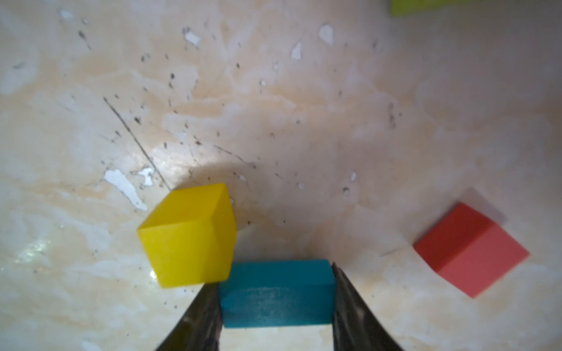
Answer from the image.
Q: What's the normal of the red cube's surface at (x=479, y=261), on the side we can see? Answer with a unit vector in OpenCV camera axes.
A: [0.05, 0.35, -0.93]
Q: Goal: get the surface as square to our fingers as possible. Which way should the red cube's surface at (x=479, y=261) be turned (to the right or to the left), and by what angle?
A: Turn it left by 2°
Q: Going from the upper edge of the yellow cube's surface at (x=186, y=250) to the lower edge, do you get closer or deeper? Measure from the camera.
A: Deeper
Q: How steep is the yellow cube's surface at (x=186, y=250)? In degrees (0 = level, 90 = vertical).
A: 1°
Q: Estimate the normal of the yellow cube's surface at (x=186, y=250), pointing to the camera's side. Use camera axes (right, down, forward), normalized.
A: [0.07, 0.37, -0.93]
